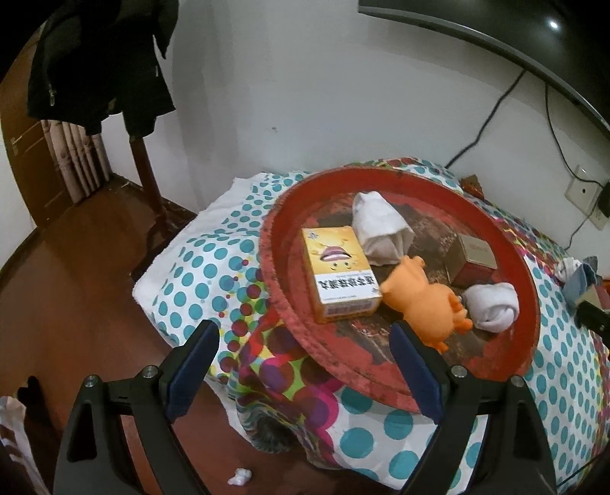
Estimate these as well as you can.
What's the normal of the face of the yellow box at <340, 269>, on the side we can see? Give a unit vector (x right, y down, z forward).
(0.07, -0.72, -0.69)
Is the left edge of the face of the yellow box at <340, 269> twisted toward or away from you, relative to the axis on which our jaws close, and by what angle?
Toward me by 3 deg.
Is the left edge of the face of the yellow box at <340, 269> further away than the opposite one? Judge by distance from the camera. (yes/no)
No.
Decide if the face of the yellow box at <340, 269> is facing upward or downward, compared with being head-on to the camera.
Upward.
